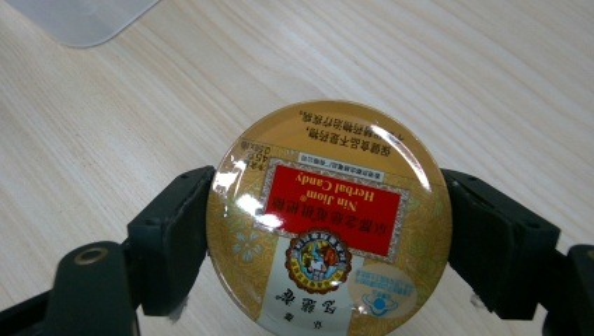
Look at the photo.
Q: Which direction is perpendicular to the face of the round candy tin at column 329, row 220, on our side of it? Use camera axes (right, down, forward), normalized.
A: [-0.04, -0.05, -1.00]
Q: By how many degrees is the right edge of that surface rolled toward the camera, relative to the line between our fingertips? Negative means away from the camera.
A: 3
